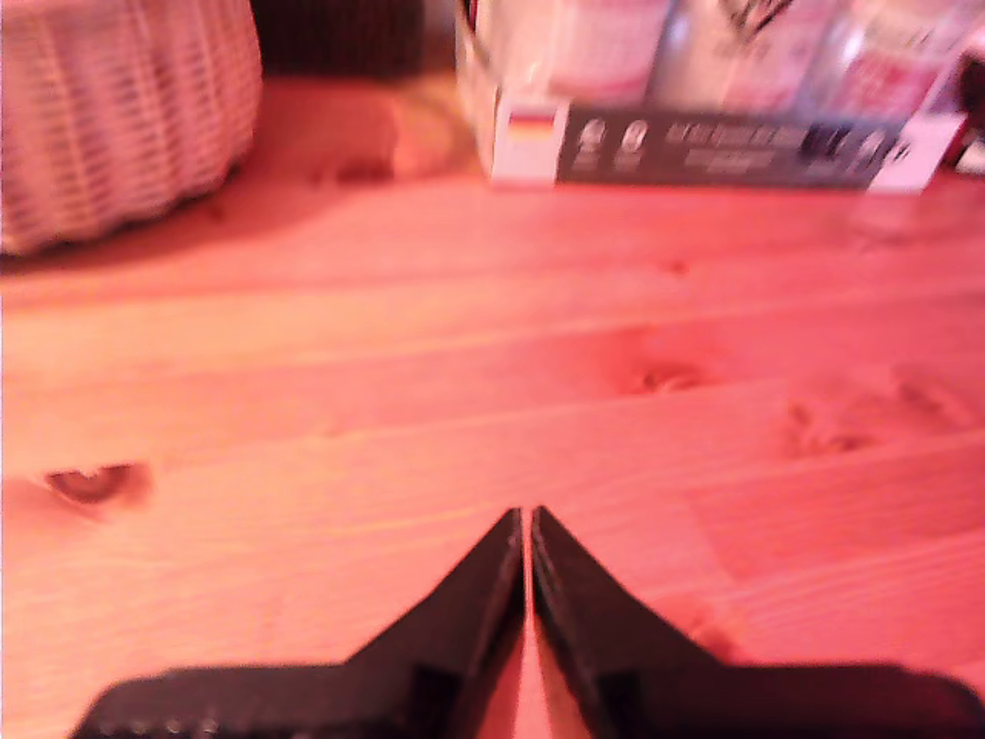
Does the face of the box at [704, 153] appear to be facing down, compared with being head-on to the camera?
Yes
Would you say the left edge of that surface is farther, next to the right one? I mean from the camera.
No
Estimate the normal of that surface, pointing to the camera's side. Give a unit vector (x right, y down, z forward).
x=0.14, y=0.73, z=-0.67
